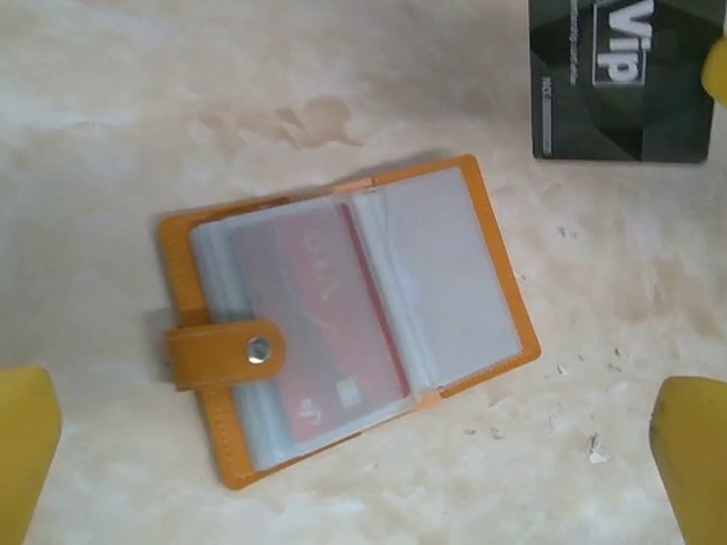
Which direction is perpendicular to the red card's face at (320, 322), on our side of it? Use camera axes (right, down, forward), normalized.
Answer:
[0.44, -0.21, -0.87]
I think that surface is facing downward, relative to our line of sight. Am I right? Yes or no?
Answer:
no
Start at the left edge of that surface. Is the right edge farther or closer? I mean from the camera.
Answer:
farther
